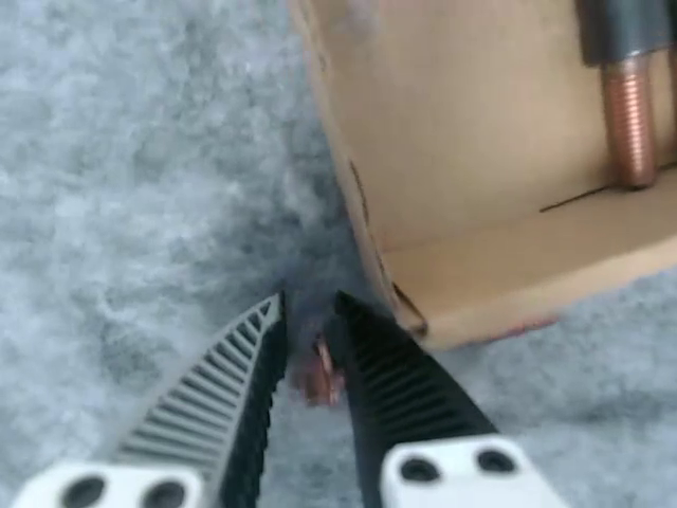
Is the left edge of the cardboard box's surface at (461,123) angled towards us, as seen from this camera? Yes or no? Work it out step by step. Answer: Normal (right, down, forward): (0.10, 0.12, -0.99)
Result: Yes
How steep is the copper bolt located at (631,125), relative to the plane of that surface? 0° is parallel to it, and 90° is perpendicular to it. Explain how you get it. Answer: Ends: upper (622,60); lower (638,189)
Axis, lower to upper (right, down, forward): (-0.19, -0.97, -0.12)
Other normal: (0.10, 0.12, -0.99)
Result: 1°
